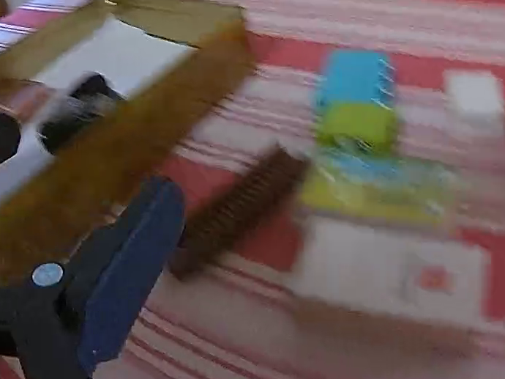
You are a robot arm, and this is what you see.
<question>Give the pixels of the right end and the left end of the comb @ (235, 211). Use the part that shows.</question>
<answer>(300, 151) and (169, 271)</answer>
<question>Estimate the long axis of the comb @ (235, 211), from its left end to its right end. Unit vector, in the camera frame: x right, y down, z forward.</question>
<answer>(0.67, -0.62, 0.42)</answer>
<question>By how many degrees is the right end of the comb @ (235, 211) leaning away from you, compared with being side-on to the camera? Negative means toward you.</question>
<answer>22</answer>
